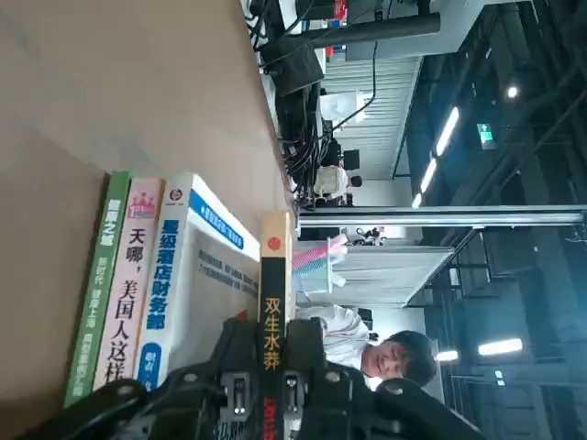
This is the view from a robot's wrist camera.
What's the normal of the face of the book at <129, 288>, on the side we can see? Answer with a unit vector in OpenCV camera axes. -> [-0.11, -0.32, -0.94]
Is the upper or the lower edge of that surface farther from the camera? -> The upper edge
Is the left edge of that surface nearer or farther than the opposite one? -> Farther
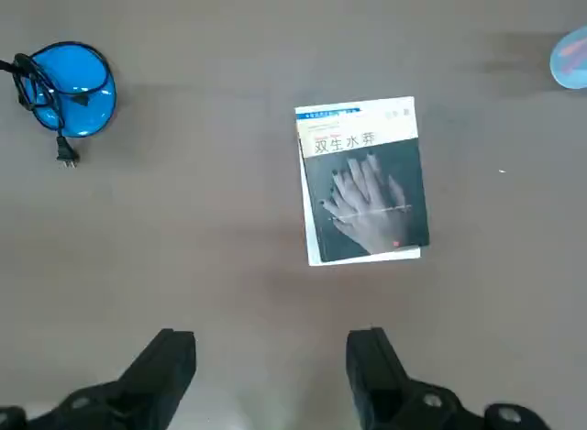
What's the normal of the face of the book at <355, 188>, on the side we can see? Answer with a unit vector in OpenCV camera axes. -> [-0.09, 0.14, -0.99]
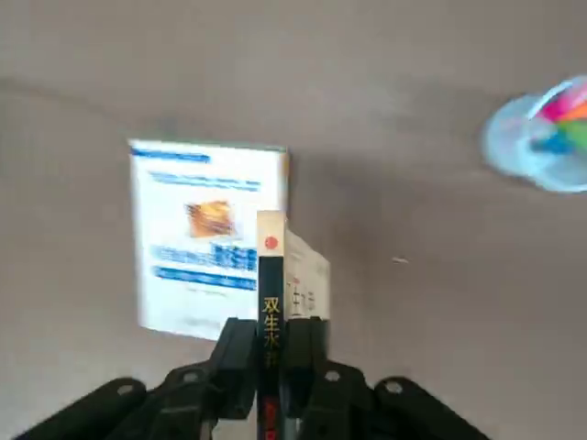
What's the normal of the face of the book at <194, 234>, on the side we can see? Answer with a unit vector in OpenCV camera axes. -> [-0.18, 0.24, -0.95]
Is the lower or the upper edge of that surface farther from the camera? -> The lower edge
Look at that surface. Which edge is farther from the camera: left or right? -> The left edge
